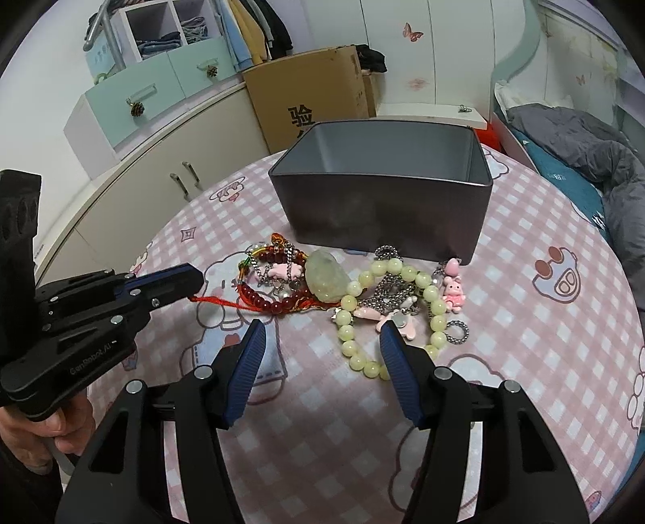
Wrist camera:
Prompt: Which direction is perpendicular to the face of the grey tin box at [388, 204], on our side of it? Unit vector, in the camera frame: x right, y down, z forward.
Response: [-0.34, 0.77, -0.54]

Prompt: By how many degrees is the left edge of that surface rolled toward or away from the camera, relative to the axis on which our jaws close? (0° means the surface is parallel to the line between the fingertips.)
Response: away by 20 degrees

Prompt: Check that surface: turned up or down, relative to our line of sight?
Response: down

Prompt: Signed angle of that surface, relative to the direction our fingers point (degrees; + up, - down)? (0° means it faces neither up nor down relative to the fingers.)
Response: -40

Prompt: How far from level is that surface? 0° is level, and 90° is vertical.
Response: 90 degrees

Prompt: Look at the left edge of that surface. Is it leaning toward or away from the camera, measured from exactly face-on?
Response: away

